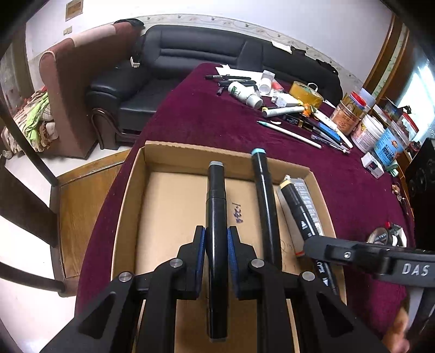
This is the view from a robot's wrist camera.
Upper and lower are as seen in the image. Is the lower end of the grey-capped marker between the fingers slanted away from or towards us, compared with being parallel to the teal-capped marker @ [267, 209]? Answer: Towards
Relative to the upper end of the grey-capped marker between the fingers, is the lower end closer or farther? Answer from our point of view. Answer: Closer
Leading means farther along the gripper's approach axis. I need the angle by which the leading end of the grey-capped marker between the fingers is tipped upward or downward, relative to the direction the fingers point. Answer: Up by 41 degrees
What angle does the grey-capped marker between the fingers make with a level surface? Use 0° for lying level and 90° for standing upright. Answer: 1 degree
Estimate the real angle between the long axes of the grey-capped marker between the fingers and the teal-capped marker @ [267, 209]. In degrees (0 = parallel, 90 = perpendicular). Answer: 15 degrees
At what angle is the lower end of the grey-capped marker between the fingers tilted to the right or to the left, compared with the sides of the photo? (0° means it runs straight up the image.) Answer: Right by 1 degree
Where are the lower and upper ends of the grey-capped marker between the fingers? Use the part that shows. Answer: [218, 341] and [216, 161]
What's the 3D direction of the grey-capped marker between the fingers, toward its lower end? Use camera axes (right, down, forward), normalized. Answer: [0.01, 0.80, -0.60]
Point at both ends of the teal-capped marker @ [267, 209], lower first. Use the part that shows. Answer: [273, 270] and [257, 148]
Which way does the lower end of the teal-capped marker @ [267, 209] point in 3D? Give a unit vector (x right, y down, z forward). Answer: [0.06, 0.92, -0.38]
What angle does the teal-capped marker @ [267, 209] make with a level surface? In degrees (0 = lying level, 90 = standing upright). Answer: 13 degrees
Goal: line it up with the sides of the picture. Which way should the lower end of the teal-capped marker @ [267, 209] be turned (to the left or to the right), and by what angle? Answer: Turn it left by 7 degrees
